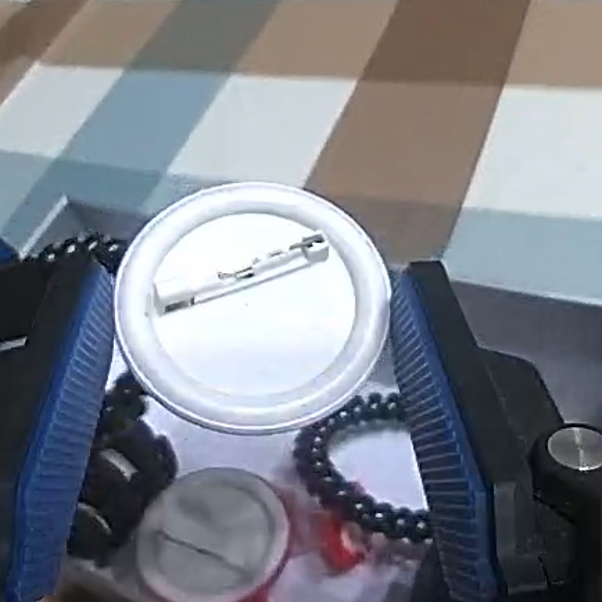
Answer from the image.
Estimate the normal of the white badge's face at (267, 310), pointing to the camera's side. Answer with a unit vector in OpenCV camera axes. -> x=-0.18, y=-0.37, z=-0.91
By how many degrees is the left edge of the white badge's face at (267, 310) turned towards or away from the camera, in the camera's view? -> 13° away from the camera
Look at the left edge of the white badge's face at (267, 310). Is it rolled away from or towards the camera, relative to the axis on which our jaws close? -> away from the camera
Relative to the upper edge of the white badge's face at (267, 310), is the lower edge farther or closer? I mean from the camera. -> closer
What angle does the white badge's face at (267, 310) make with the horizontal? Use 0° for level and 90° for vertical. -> 16°
